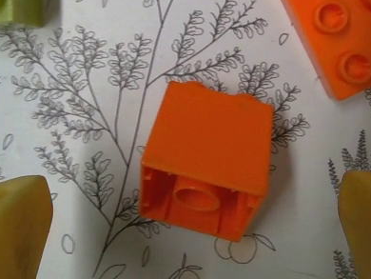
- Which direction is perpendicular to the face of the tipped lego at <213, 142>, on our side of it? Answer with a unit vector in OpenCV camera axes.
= x=0.05, y=-0.49, z=-0.87
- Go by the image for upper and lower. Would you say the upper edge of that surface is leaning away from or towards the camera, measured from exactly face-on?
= Away from the camera.
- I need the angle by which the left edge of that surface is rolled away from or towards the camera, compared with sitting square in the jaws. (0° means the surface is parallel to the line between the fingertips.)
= 4° towards the camera.
